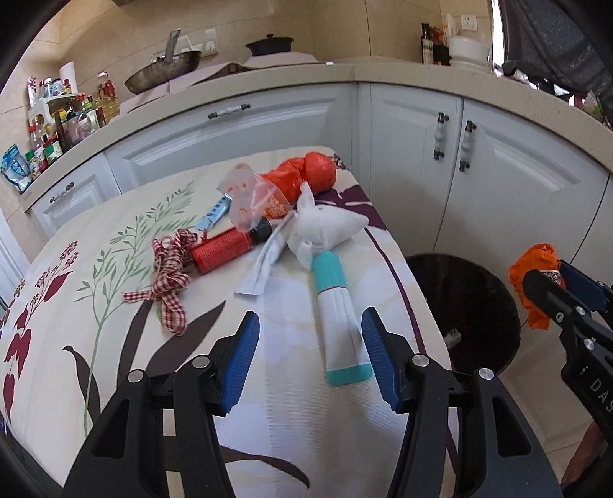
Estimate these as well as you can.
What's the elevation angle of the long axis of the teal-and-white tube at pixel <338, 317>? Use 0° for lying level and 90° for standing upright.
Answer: 5°.
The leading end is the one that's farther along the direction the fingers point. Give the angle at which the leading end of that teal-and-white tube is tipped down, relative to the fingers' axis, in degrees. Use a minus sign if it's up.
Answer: -33
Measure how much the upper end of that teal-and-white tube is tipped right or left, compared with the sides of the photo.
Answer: 11° left.
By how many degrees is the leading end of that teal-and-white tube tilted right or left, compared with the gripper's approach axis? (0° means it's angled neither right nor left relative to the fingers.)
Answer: 7° left.
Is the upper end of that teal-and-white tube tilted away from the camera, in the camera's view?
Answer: Yes.
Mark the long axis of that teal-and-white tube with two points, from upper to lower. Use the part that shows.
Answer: <324, 251> and <351, 383>
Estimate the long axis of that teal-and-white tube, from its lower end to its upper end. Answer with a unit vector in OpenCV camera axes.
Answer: (-0.10, -0.72, 0.69)
